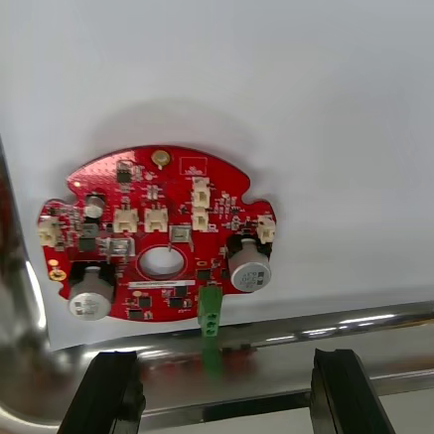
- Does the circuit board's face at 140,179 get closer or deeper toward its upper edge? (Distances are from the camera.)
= closer
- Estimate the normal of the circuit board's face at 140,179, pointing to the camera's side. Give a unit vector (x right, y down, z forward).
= (0.12, 0.60, -0.79)
